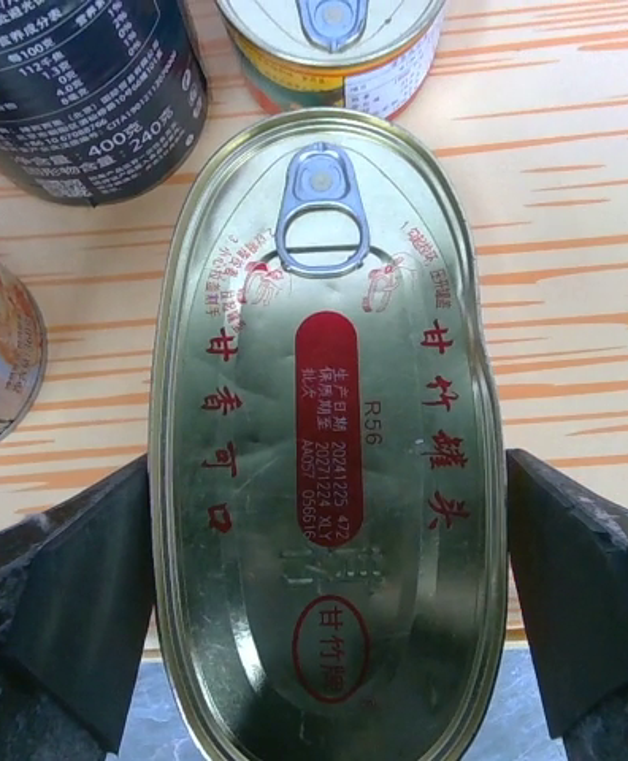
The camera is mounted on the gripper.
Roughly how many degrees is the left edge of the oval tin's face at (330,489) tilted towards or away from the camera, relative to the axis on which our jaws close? away by 1°
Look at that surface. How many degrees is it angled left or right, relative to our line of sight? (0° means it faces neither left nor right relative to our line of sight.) left by 2°
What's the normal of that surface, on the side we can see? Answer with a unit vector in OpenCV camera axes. (-0.06, -0.23, -0.97)
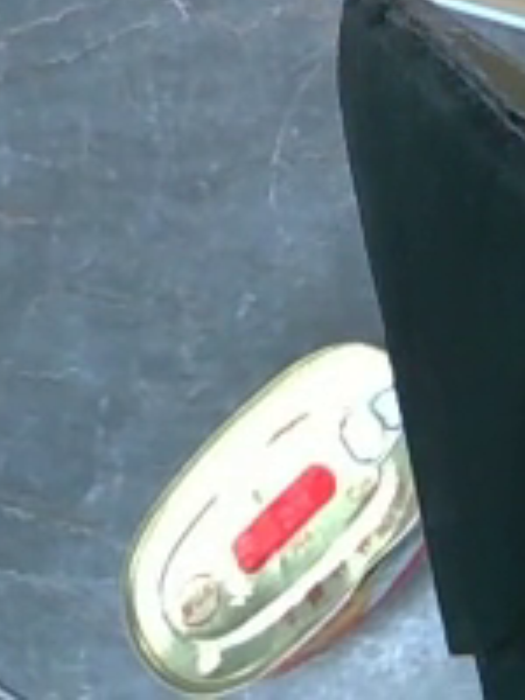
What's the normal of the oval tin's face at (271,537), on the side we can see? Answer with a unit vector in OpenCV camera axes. (-0.41, -0.01, -0.91)
